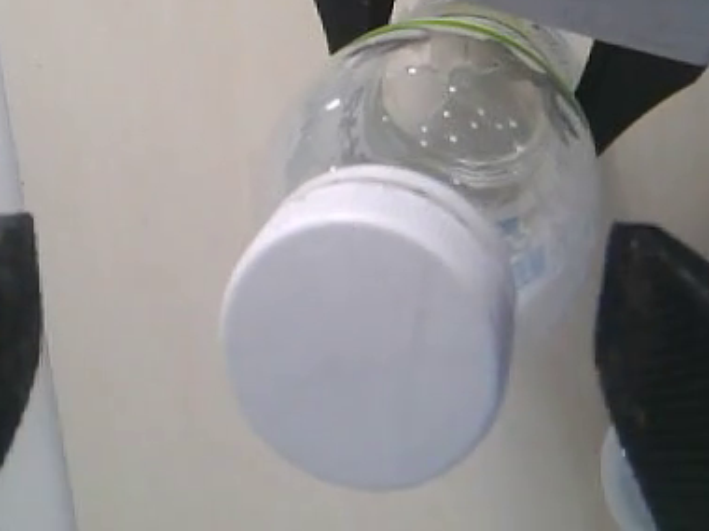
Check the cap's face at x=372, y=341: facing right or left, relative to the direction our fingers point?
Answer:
Left
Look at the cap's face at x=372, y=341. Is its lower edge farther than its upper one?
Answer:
Yes
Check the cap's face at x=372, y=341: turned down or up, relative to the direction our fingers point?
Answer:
Up
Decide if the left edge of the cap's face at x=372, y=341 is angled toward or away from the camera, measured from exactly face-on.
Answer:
Away from the camera
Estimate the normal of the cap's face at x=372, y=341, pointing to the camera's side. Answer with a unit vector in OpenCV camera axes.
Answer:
x=-0.22, y=0.35, z=-0.91
